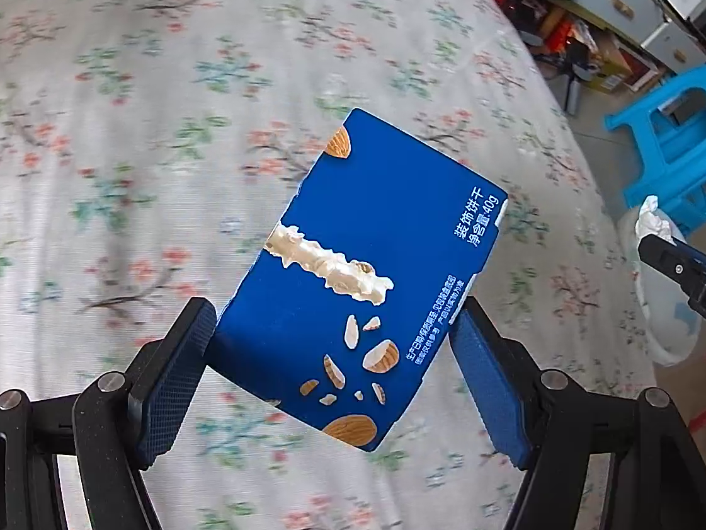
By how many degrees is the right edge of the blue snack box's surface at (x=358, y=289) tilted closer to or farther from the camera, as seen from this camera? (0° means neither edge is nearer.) farther from the camera by 6°
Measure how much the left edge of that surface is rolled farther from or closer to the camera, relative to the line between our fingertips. closer to the camera by 2°
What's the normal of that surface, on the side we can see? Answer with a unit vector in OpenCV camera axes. x=0.09, y=-0.06, z=-0.99
